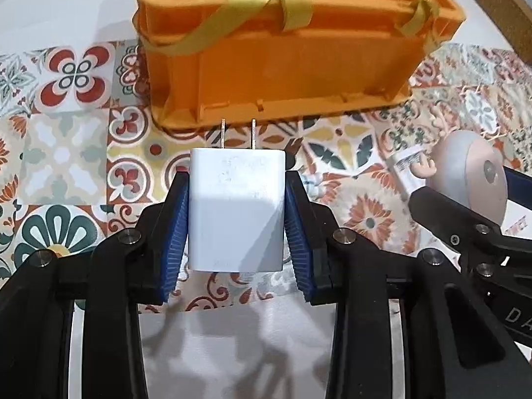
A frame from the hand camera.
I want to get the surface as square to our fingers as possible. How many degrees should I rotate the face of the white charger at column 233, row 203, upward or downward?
Turn it 37 deg downward.
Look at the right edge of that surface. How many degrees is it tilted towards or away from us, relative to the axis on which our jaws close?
2 deg away from us.
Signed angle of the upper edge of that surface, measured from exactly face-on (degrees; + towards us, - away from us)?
-3
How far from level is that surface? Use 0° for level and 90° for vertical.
15 deg.
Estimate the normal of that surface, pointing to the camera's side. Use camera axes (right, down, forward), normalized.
(0.14, -0.06, -0.99)
